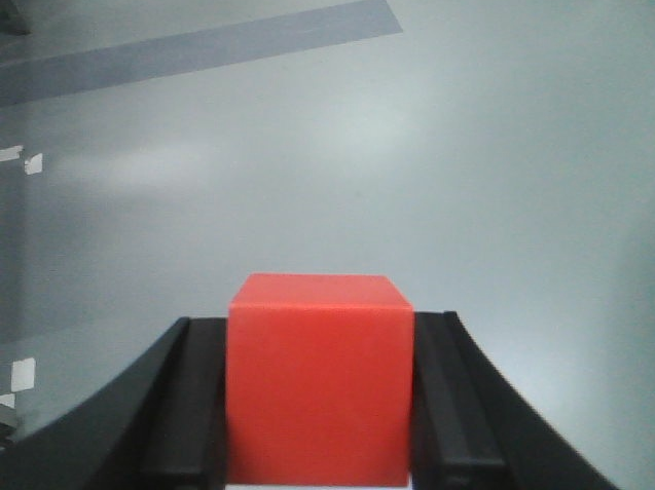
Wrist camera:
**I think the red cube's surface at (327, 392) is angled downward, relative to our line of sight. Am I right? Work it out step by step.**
Normal (right, down, forward): x=0.10, y=0.10, z=-0.99
Result: yes

